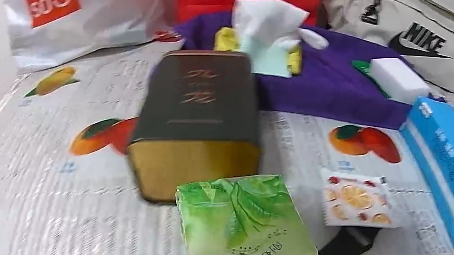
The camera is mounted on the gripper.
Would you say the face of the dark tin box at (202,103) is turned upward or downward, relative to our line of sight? up
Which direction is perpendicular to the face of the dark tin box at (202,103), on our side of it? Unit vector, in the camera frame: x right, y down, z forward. x=0.06, y=-0.76, z=-0.65
